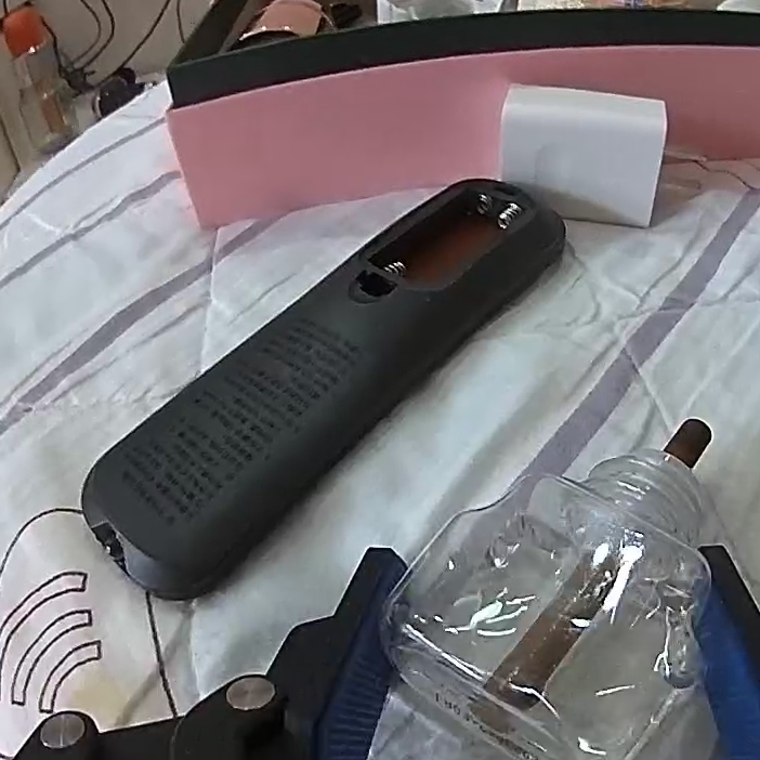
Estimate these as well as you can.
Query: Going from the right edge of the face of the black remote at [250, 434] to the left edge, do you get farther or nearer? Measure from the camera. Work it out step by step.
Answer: Normal (right, down, forward): (-0.13, -0.66, -0.74)
Result: farther
